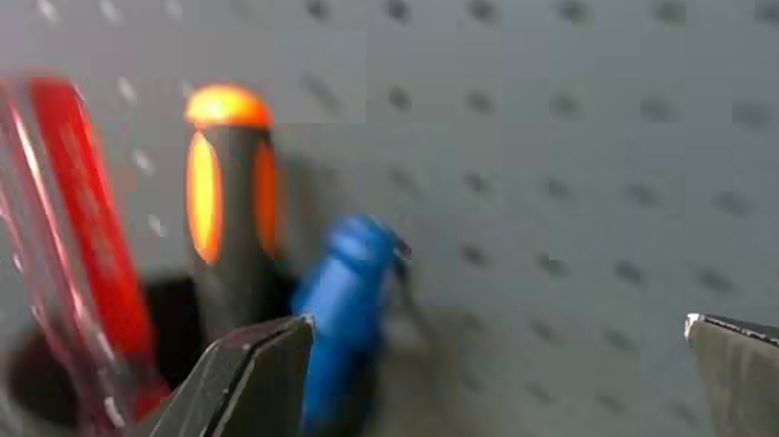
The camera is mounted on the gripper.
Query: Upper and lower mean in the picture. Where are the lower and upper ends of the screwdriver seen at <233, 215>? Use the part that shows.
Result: <234, 340> and <233, 84>
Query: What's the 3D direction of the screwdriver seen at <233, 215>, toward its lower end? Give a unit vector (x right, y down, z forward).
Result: [-0.03, 1.00, -0.02]
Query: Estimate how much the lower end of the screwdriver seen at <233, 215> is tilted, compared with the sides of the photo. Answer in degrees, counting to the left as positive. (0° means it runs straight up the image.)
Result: 0
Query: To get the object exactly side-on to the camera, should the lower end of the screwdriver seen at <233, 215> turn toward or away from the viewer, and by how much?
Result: Turn it away from the viewer by 1 degree.
